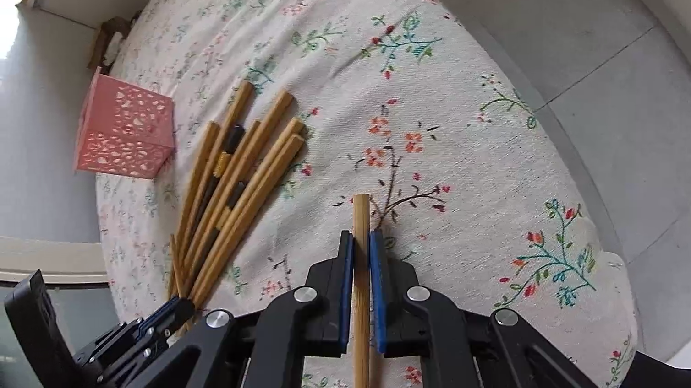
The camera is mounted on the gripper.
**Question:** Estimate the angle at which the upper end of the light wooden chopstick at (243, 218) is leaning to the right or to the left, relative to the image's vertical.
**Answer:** 32 degrees right.

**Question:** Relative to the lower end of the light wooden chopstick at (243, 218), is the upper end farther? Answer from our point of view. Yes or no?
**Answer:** No.

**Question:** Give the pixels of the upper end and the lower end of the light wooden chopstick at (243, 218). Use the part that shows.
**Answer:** (299, 135) and (193, 304)

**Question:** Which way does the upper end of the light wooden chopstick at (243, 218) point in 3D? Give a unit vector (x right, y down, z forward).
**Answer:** [0.61, -0.73, -0.31]

